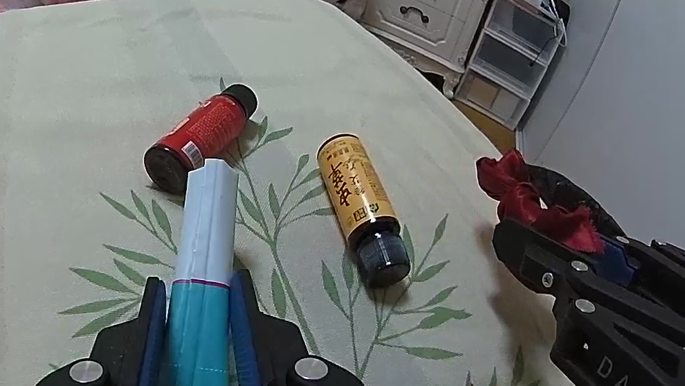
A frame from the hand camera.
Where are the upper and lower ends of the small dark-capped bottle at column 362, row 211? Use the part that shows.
column 332, row 137 and column 389, row 285
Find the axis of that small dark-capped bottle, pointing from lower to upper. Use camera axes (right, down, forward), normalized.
(-0.30, -0.79, 0.53)
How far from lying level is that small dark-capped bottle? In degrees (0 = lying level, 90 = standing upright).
6 deg
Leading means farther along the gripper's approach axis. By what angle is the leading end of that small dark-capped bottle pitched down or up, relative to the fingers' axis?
36 deg up
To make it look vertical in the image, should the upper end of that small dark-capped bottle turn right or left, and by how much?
Turn it 21 deg right
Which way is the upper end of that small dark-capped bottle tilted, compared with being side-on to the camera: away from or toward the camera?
Away
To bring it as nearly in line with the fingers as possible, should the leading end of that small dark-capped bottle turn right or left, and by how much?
Turn it 7 deg right
